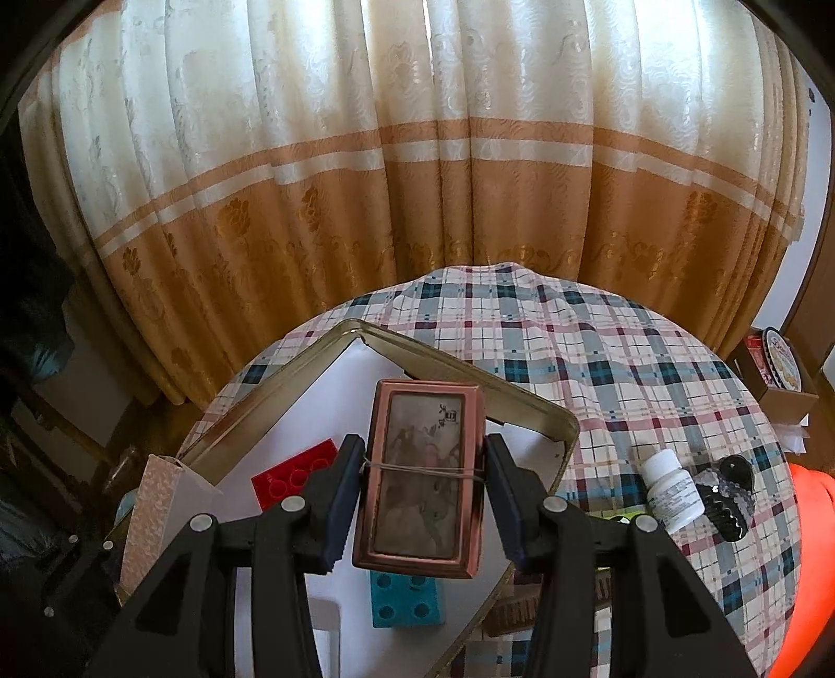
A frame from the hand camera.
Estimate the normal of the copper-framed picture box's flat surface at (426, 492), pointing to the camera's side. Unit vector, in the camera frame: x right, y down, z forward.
x=-0.08, y=-0.56, z=-0.83
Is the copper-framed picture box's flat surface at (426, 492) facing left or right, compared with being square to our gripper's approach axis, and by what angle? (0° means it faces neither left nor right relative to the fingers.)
6 deg left
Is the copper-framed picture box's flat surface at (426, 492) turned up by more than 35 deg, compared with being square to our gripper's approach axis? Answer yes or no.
Yes
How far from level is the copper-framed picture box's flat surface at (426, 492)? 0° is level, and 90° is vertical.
13 deg
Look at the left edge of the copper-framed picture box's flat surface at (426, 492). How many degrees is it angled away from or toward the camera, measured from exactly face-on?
3 deg away
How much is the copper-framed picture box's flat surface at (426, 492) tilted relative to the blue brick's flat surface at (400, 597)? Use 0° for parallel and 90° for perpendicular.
13 deg
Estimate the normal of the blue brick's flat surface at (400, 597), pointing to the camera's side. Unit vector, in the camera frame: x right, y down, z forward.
x=-0.11, y=-0.73, z=-0.68
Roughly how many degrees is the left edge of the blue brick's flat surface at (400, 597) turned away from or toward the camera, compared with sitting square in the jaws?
6 deg away
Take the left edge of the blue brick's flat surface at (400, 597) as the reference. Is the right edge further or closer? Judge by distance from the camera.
Closer
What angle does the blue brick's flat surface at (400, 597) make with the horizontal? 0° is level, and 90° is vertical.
3 deg
